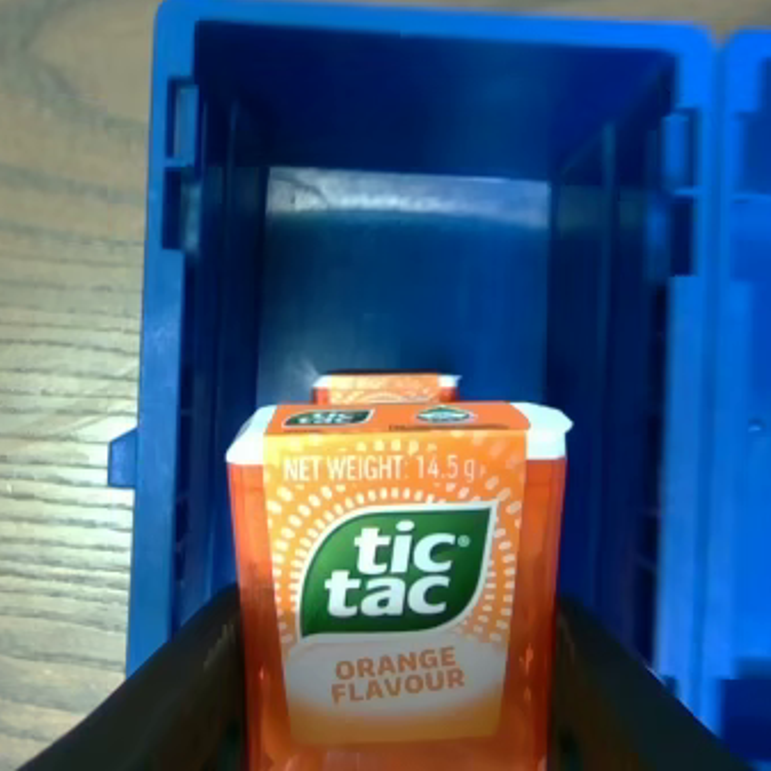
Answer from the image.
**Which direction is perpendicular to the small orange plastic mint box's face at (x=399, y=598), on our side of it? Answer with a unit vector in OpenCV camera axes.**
x=0.04, y=0.15, z=-0.99

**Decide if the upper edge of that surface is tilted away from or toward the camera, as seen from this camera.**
toward

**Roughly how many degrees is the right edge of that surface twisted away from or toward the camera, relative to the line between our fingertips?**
6 degrees away

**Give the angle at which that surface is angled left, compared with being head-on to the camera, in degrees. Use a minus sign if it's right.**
-4

